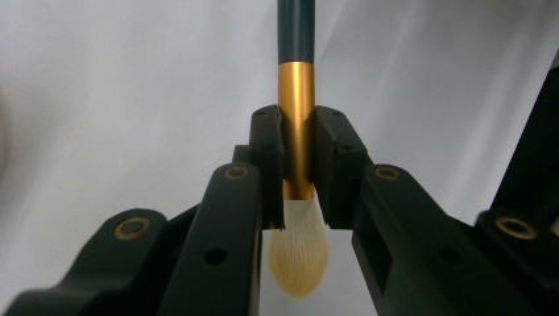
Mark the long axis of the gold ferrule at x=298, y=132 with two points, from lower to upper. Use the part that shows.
x=299, y=199 and x=296, y=62
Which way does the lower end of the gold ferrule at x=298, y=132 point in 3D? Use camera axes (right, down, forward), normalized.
x=0.02, y=1.00, z=0.04
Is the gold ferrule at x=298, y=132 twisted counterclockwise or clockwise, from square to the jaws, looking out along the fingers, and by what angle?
1 degree counterclockwise.
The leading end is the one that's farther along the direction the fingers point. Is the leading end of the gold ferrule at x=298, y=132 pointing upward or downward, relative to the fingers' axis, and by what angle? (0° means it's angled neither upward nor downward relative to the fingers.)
75 degrees upward.
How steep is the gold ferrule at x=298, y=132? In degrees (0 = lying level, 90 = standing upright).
3 degrees.
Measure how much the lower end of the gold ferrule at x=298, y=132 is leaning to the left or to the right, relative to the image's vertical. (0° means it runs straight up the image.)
1 degree to the right.
